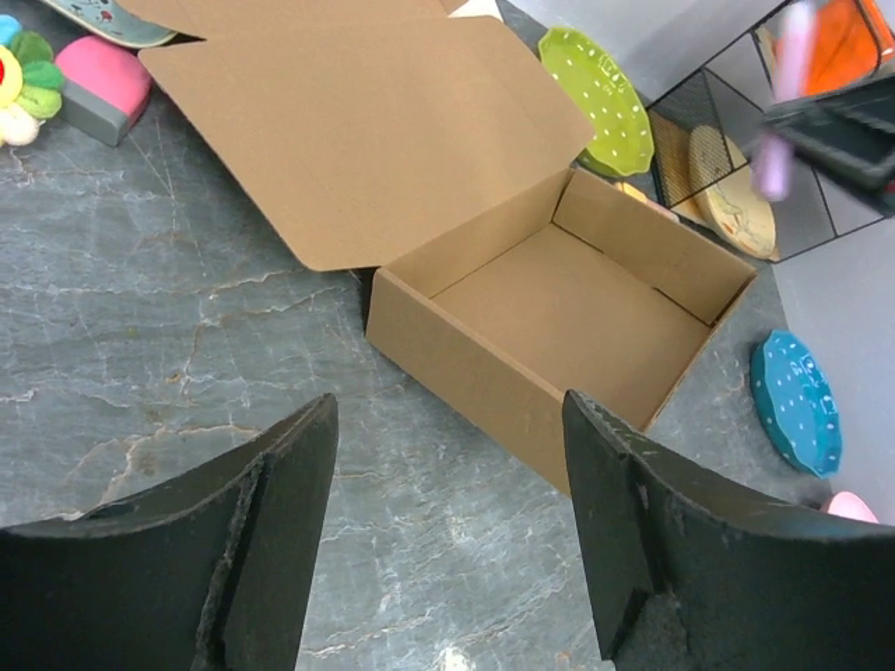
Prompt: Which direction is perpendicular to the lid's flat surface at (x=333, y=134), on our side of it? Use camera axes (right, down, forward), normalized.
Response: (0.54, -0.42, -0.73)

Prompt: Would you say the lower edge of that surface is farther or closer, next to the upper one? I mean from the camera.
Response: closer

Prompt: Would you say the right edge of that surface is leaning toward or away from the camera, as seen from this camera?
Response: away

